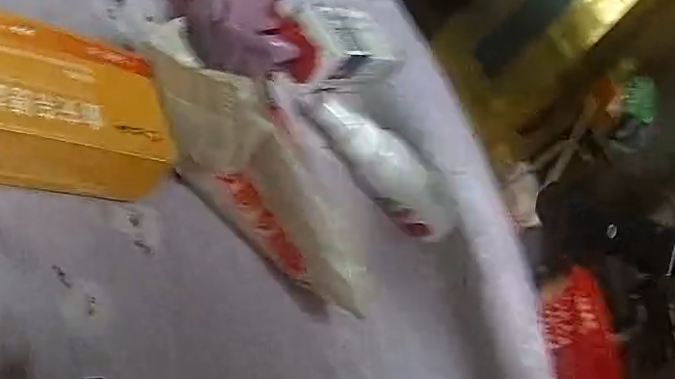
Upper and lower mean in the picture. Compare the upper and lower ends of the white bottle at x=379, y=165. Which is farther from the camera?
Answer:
lower
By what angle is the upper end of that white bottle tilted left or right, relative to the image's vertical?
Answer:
39 degrees left
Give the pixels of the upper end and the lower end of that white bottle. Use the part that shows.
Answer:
x=316, y=91 and x=437, y=243
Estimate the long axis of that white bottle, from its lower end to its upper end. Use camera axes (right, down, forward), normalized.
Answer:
x=-0.65, y=-0.69, z=-0.33
